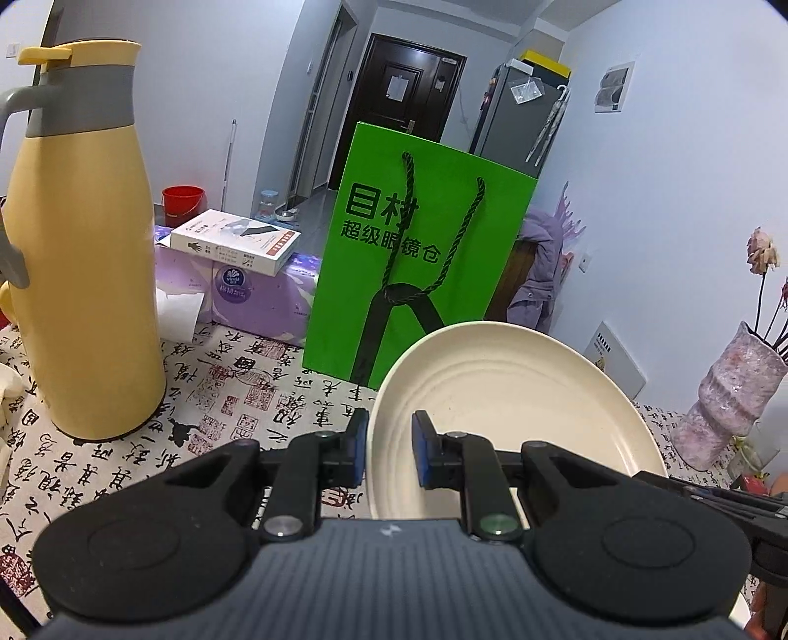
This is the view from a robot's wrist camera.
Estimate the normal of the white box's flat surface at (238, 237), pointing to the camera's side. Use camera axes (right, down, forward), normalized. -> x=0.30, y=-0.81, z=-0.51
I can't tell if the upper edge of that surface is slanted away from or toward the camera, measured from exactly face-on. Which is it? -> away
